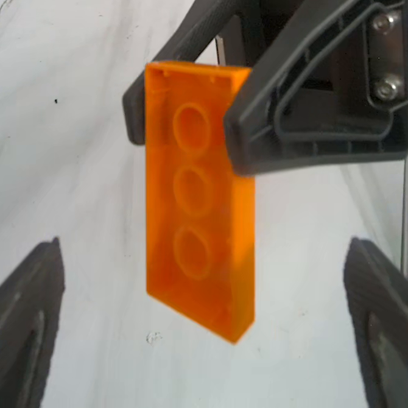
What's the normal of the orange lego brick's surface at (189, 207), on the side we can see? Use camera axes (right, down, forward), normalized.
(-0.50, 0.22, -0.84)

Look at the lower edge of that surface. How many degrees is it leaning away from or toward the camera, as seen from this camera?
Away from the camera by 15°.

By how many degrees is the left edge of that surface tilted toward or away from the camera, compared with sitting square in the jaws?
Away from the camera by 30°.

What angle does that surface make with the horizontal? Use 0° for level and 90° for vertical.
70°.

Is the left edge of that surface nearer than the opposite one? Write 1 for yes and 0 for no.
0

